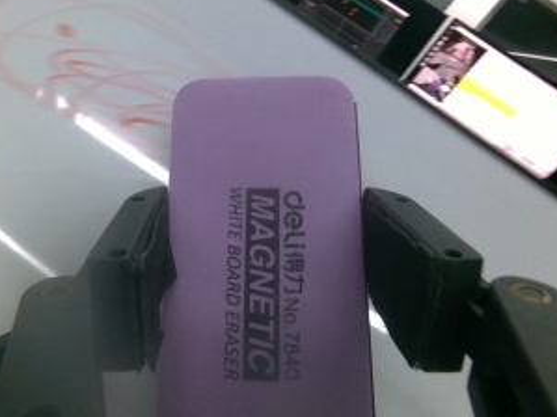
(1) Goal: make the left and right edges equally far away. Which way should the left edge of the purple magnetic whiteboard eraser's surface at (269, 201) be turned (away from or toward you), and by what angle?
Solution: Turn it 5° away from me
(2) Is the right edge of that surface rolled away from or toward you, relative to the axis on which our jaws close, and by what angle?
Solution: 2° toward me
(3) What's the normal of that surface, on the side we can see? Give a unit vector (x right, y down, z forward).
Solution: x=0.10, y=-0.10, z=-0.99
